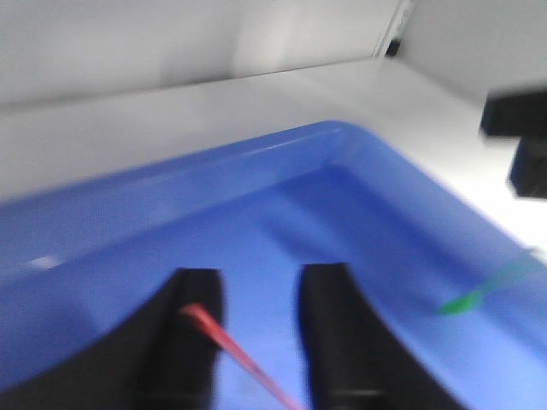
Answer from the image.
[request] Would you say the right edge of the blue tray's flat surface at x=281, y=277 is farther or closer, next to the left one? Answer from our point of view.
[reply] farther
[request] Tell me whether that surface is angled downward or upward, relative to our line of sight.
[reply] up
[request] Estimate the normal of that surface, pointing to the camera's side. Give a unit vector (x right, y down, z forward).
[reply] (0.23, -0.72, -0.66)
